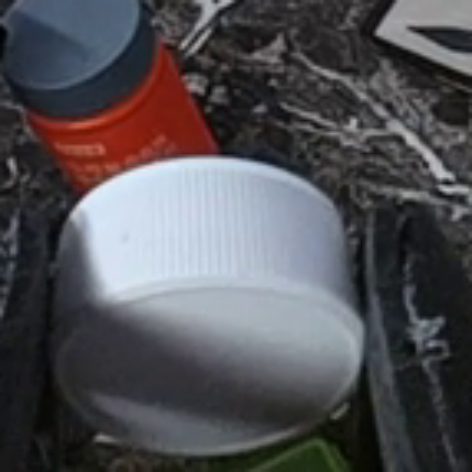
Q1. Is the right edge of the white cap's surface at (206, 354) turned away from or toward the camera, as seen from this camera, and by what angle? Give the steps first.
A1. Normal (right, down, forward): [0.10, 0.68, -0.73]
Result: away by 7 degrees

